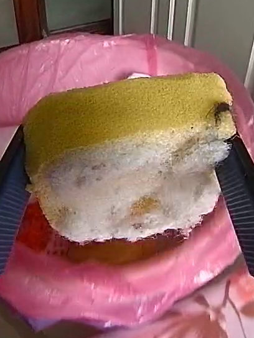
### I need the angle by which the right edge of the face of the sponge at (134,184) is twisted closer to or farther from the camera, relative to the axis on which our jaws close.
8 degrees farther from the camera

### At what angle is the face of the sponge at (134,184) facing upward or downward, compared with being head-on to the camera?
52 degrees downward

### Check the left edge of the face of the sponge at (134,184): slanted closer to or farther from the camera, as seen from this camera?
closer to the camera

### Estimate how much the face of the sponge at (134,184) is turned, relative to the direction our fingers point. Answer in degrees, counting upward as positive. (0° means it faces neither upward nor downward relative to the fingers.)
-15

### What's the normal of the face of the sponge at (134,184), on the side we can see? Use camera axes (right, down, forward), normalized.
x=0.13, y=0.75, z=-0.65

